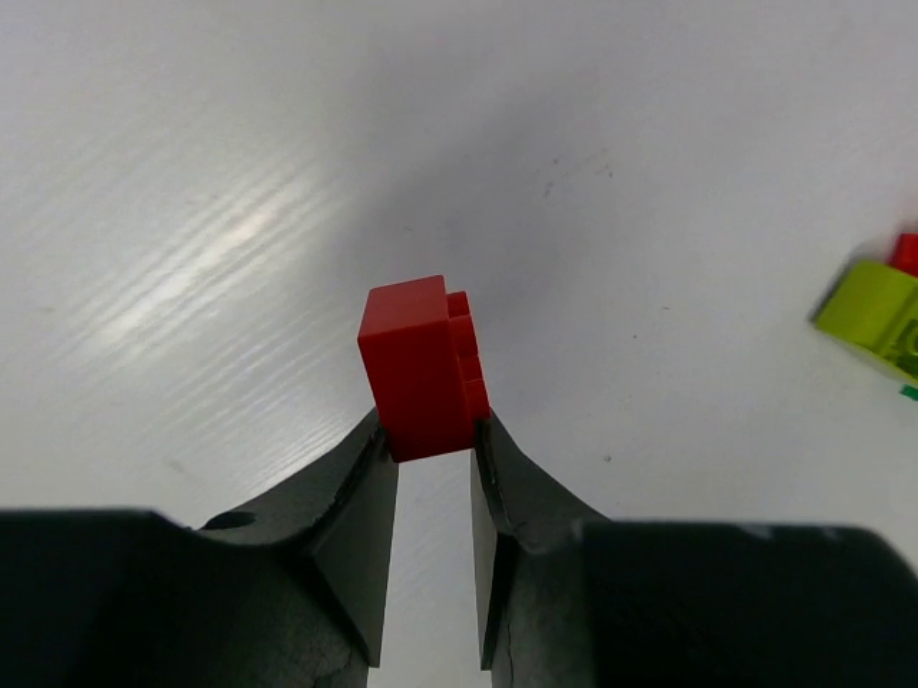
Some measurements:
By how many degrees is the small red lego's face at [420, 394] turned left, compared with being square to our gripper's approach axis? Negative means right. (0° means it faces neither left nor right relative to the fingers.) -3
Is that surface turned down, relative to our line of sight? Yes.
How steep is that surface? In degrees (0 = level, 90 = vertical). 9 degrees.
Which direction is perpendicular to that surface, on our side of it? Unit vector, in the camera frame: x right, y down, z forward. [0.03, 0.36, -0.93]
